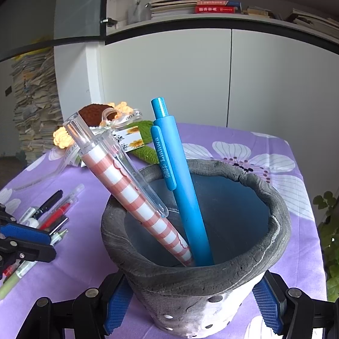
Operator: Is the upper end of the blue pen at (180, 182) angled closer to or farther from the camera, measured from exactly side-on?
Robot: Closer
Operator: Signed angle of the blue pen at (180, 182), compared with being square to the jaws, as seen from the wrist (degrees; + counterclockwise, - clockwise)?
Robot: 16
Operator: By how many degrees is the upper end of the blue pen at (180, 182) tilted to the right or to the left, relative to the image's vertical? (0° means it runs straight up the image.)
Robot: Left by 17 degrees
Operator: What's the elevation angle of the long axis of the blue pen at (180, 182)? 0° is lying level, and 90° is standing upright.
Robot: 62 degrees
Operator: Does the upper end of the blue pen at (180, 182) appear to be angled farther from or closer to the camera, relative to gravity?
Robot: Farther
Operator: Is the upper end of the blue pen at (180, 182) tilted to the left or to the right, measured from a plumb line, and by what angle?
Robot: Left by 15 degrees
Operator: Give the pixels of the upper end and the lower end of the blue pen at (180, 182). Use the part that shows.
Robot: (155, 98) and (205, 266)
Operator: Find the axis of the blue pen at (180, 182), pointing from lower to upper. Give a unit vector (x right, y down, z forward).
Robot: [-0.29, -0.95, -0.09]
